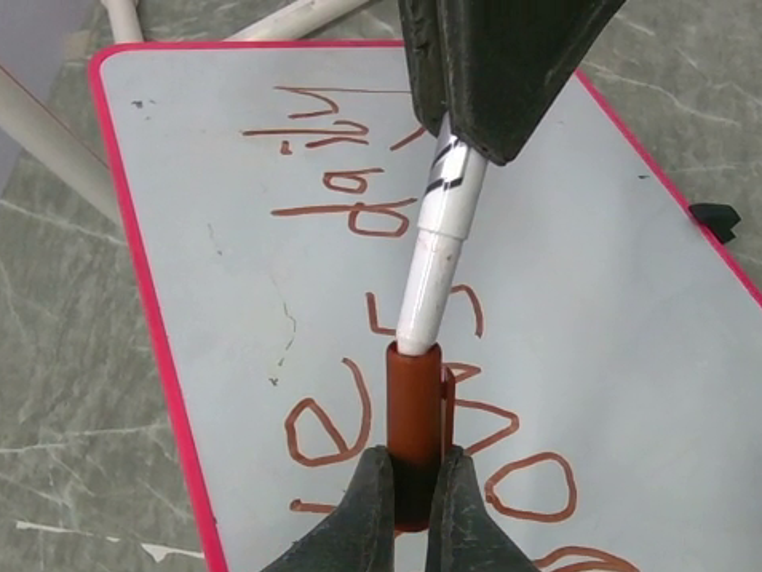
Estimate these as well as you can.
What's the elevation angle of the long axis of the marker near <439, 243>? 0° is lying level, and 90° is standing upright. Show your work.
Ends: upper <470, 122>; lower <409, 356>
Axis, lower to upper (right, down, forward): [0.24, -0.96, -0.16]
Up: [-0.36, -0.49, -0.80]
Result: 31 degrees.
